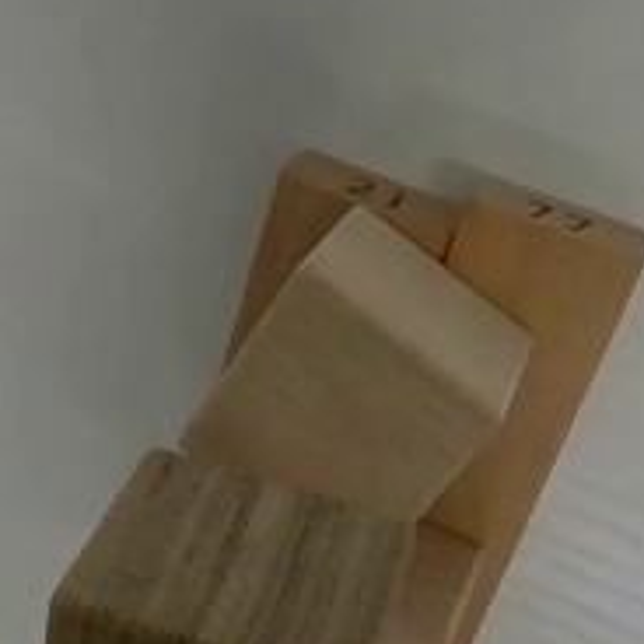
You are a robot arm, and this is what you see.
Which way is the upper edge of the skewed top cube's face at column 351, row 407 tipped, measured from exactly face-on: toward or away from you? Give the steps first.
Normal (right, down, forward): x=-0.24, y=0.28, z=-0.93
Result: toward me
